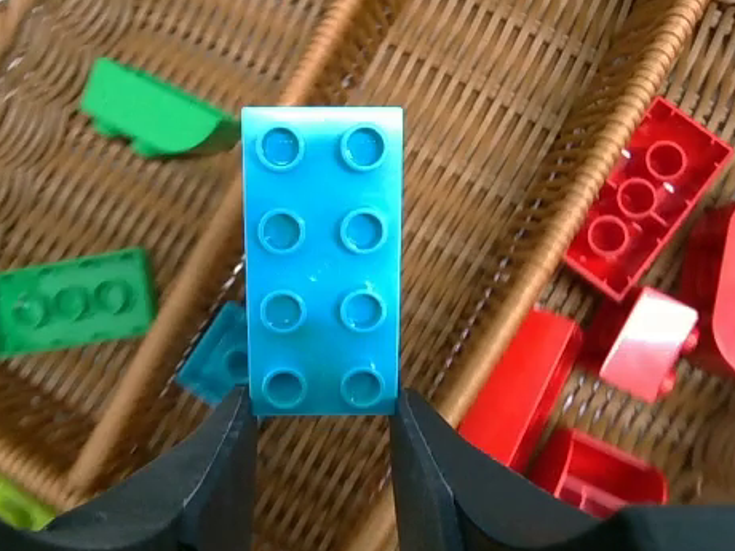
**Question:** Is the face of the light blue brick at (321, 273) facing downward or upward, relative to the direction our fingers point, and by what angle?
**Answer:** up by 36 deg

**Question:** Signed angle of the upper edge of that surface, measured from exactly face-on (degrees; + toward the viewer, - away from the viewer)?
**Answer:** 10

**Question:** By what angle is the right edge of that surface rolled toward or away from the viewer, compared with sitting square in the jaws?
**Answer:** away by 1 deg

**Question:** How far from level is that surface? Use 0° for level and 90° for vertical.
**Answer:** 15 deg

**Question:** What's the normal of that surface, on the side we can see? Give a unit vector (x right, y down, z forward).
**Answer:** x=0.07, y=0.17, z=-0.98

